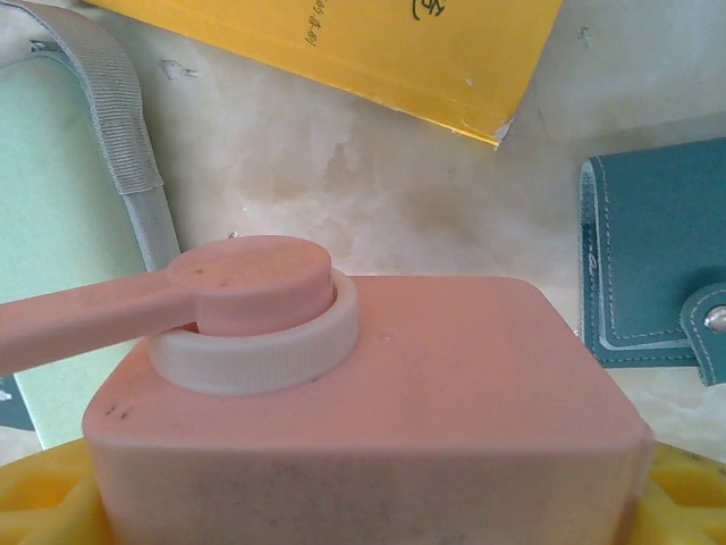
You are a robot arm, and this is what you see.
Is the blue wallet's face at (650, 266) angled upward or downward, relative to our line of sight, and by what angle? Downward by 17°
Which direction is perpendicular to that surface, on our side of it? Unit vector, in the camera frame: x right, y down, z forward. [-0.22, 0.28, -0.93]
